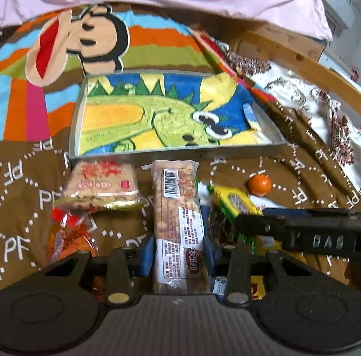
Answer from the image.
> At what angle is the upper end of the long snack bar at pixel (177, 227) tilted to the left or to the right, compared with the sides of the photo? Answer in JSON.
{"direction": "left", "degrees": 3}
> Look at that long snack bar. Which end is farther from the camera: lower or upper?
Upper.
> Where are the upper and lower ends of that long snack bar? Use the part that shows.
(174, 160) and (180, 295)
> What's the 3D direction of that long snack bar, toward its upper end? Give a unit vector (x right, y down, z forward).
x=-0.05, y=-0.75, z=0.65
